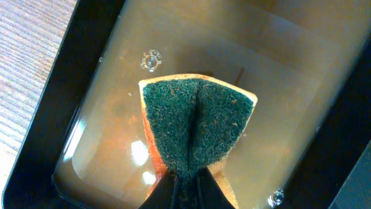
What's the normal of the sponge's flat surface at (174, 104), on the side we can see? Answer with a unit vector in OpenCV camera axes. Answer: [0.07, -0.08, -0.99]
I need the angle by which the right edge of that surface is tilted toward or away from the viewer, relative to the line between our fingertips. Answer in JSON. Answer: {"direction": "away", "degrees": 4}
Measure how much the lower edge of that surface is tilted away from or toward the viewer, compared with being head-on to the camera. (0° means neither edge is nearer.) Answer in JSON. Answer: {"direction": "toward", "degrees": 5}
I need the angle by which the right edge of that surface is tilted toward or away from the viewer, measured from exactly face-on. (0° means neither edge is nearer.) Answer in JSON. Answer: {"direction": "none", "degrees": 0}
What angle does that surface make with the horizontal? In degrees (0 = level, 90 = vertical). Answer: 12°
